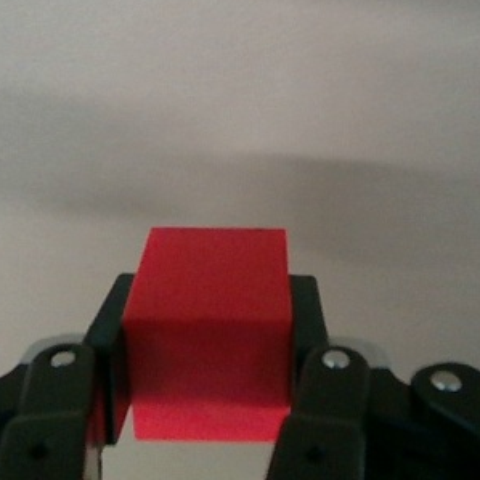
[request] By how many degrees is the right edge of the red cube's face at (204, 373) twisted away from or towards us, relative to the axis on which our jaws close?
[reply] Towards us by 2°.
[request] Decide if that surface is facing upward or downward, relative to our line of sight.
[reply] Downward.
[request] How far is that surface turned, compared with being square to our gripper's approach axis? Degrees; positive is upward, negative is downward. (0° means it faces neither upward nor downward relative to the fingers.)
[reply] -8
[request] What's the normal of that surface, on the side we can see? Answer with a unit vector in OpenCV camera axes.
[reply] [-0.06, 0.43, -0.90]
